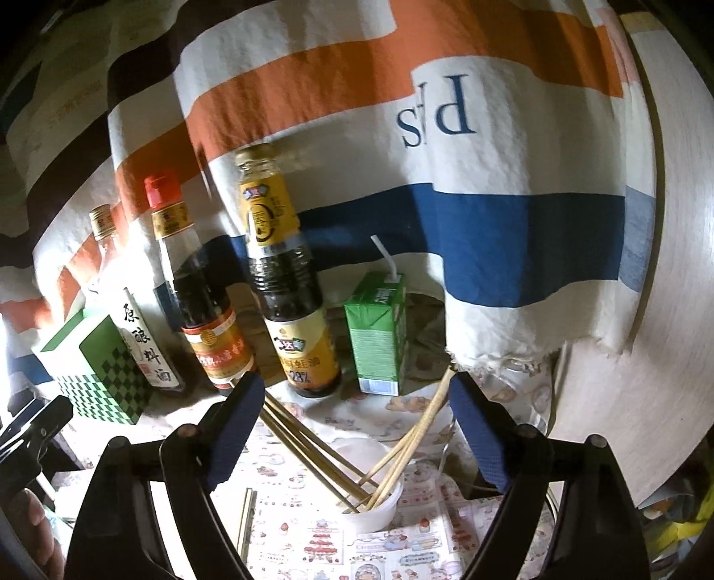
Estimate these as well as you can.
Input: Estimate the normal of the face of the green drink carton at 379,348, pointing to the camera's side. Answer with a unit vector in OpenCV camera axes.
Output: x=-0.28, y=0.46, z=-0.84
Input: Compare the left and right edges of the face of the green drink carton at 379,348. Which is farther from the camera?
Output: Left.
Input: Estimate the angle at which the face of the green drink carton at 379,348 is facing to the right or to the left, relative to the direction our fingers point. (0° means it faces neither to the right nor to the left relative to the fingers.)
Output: 17 degrees left.
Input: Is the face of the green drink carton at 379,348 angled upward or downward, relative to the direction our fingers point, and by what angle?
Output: 16 degrees down.
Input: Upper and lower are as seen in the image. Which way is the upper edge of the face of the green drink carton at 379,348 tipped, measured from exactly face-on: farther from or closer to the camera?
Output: Closer.
